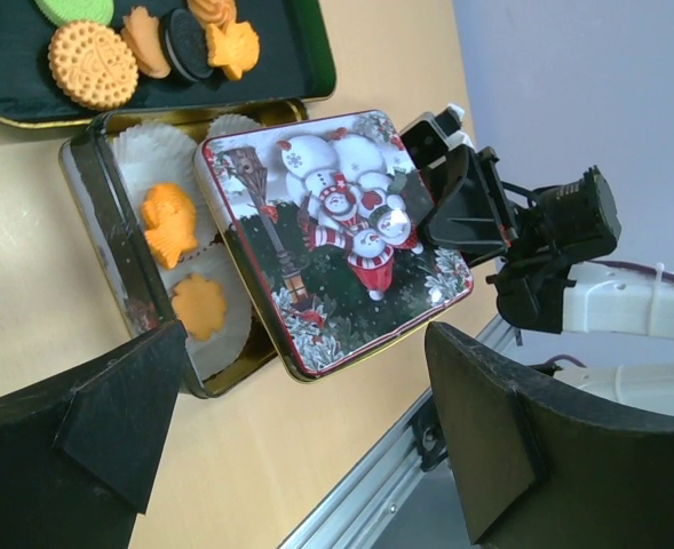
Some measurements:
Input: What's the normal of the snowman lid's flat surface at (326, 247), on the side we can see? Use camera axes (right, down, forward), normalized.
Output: [0.46, -0.27, -0.85]
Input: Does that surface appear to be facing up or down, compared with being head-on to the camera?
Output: Up
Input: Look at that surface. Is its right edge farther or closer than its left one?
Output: Farther
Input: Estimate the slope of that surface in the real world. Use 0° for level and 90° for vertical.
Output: 26 degrees
